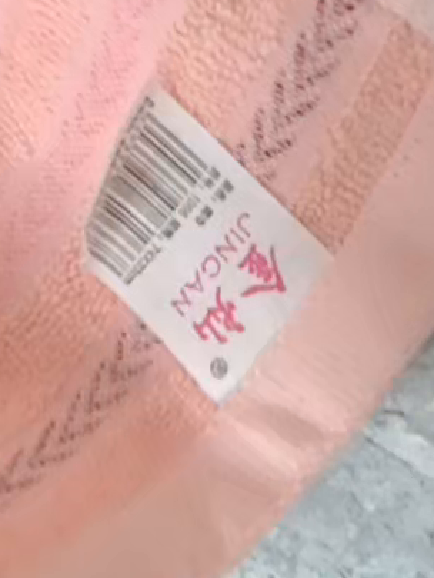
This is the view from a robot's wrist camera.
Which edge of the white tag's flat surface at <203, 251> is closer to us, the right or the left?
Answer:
right
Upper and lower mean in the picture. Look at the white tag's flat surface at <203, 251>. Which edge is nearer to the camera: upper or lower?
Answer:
upper
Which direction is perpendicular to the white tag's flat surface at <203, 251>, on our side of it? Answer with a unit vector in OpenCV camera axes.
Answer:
(-0.25, 0.21, -0.94)
